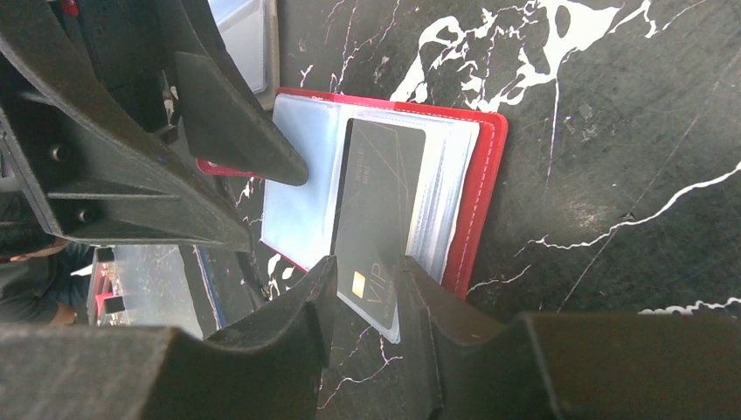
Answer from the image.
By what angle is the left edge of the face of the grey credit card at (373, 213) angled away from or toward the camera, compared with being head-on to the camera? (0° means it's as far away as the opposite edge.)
away from the camera by 50 degrees
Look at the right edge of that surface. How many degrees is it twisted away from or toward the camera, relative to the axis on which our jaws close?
toward the camera by 51 degrees
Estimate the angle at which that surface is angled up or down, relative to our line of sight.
down by 3 degrees
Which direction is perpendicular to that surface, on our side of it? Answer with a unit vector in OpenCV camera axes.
[-0.77, 0.03, -0.63]
